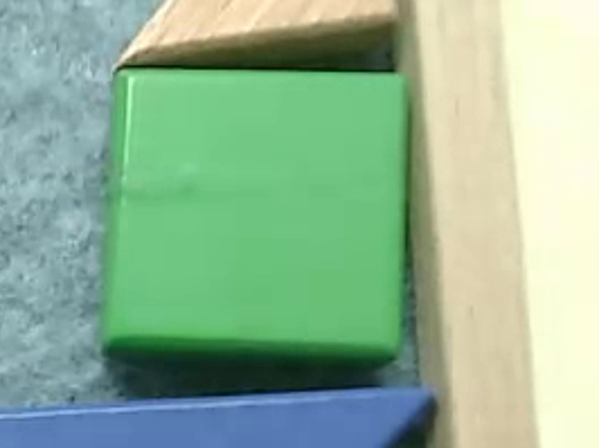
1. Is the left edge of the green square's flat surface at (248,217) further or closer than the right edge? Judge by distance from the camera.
Closer
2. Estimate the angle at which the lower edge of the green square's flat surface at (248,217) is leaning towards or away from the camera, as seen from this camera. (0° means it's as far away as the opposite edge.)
Towards the camera by 18 degrees
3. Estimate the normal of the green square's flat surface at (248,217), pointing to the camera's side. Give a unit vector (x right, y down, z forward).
[0.24, -0.29, -0.93]
